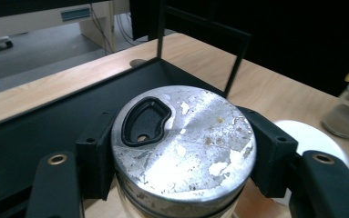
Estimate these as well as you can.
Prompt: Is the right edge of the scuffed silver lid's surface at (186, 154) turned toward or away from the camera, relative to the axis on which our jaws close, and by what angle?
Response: 2 degrees toward.

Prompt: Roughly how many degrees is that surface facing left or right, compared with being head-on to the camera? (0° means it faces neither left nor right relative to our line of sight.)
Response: 5 degrees right.

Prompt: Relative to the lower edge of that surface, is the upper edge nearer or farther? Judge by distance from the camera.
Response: Farther.

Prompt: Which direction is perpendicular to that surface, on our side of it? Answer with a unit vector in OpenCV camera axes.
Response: [0.03, -0.70, -0.71]

